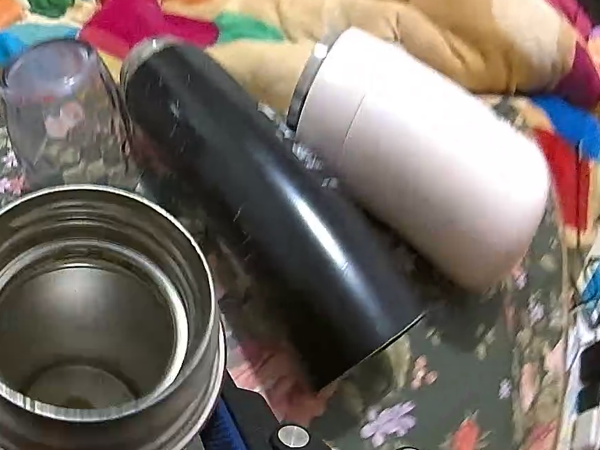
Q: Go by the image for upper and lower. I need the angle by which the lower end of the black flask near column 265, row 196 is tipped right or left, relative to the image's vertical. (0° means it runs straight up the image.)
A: right by 39 degrees
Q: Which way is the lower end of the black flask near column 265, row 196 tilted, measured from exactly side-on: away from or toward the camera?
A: toward the camera
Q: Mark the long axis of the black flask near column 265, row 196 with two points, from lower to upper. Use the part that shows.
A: column 379, row 355 and column 131, row 53
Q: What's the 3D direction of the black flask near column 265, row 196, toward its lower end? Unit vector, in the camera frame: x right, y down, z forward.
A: x=0.60, y=0.72, z=-0.36
